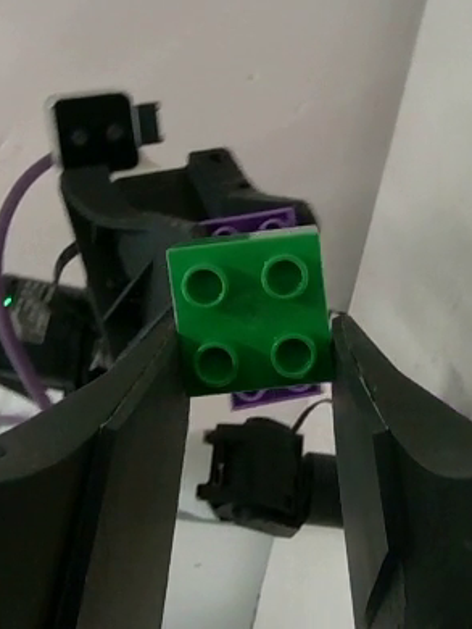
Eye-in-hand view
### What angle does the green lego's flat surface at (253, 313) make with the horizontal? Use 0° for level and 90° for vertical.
81°

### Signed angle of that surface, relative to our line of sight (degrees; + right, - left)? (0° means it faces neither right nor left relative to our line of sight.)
-5

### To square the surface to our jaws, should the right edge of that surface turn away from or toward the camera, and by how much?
Turn it away from the camera by 2°

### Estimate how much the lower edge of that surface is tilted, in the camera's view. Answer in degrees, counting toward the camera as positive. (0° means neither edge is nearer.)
-9

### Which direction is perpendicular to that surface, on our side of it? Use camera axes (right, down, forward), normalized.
[-0.11, 0.16, -0.98]

